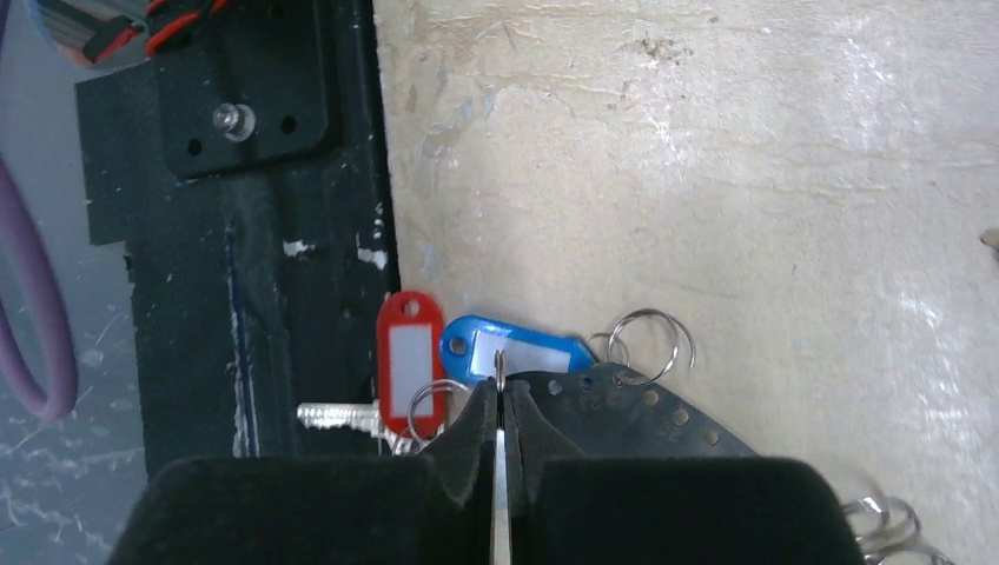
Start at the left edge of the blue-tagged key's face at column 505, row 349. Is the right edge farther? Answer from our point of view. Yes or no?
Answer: no
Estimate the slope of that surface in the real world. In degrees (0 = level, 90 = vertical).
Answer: 1°
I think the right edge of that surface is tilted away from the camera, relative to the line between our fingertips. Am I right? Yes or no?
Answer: no
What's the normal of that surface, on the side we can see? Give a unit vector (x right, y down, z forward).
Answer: (-0.25, -0.01, -0.97)
